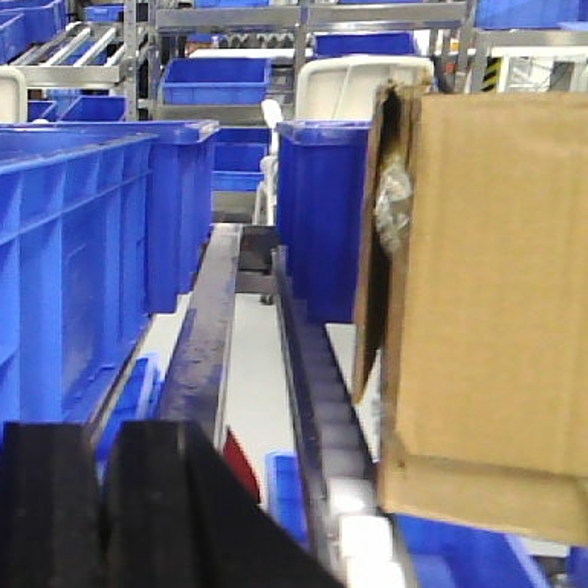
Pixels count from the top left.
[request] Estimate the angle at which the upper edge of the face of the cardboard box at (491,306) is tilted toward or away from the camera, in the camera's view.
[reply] toward the camera by 12 degrees
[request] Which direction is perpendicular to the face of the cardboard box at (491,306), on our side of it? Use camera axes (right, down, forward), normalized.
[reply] (-0.11, 0.20, -0.97)
